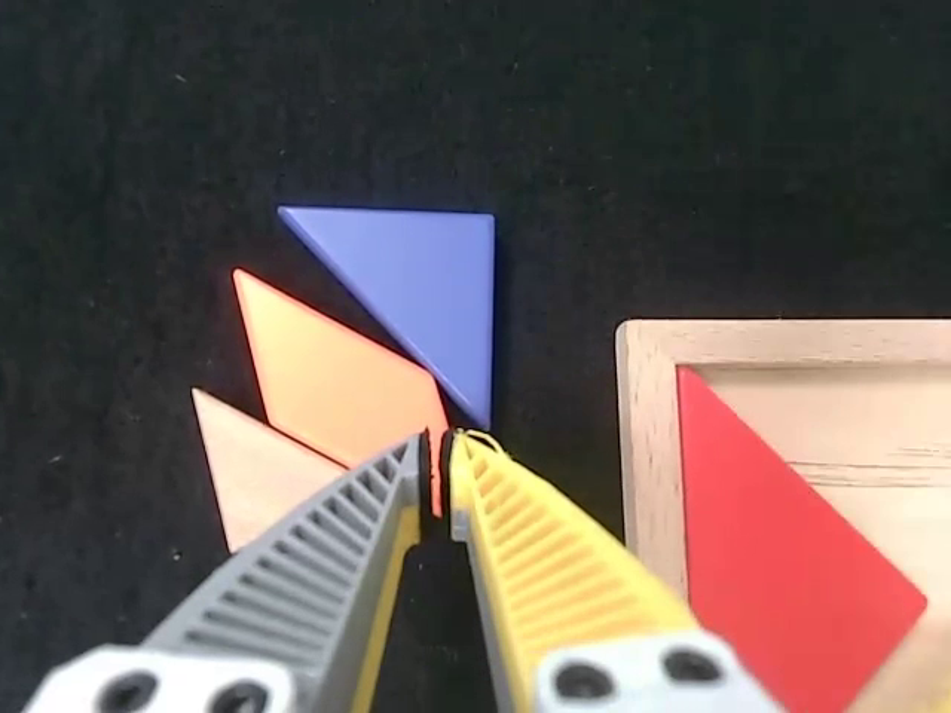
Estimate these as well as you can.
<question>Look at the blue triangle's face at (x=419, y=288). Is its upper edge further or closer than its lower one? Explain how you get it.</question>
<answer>Normal (right, down, forward): x=0.03, y=-0.16, z=-0.99
Result: further</answer>
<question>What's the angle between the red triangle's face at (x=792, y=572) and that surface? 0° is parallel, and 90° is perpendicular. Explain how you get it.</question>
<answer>Normal (right, down, forward): x=0.06, y=-0.21, z=-0.97
Other normal: x=0.03, y=-0.16, z=-0.99
Result: 4°</answer>
